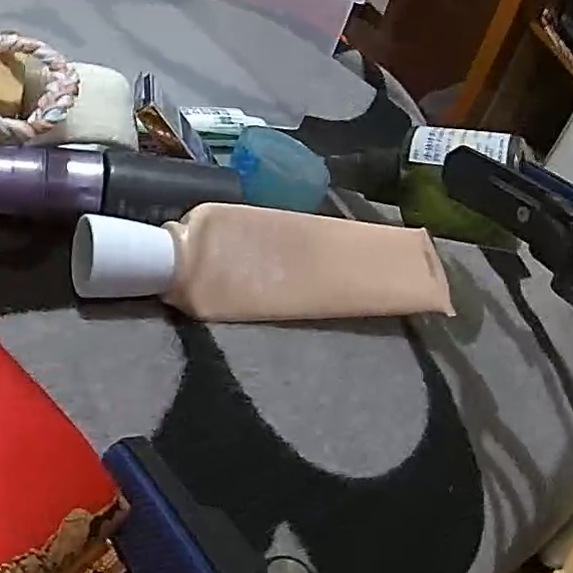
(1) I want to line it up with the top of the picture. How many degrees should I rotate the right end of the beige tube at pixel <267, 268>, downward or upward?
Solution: Turn it up by 3°
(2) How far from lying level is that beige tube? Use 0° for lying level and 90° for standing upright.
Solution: 1°
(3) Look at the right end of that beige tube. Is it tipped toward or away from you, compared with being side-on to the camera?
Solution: Away
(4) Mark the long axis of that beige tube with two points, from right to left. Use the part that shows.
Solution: <457, 279> and <71, 259>
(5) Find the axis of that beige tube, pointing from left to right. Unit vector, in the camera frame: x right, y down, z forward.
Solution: x=0.80, y=0.03, z=0.60
